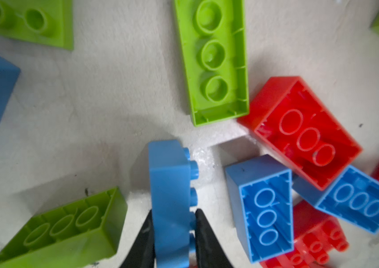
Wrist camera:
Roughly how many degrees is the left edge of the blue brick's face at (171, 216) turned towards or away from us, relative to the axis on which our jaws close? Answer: 5° towards.
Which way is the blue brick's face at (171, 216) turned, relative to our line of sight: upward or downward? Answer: Down.
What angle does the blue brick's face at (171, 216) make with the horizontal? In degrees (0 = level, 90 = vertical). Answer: 2°.
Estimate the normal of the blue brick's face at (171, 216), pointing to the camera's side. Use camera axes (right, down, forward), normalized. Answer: (0.19, 0.30, -0.94)
